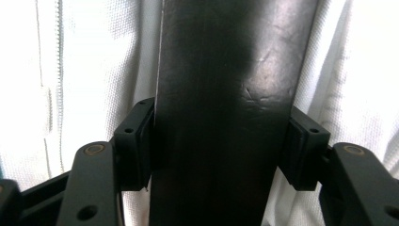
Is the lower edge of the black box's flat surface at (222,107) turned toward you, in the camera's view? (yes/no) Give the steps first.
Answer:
Normal (right, down, forward): [-0.04, 0.28, -0.96]
Result: no
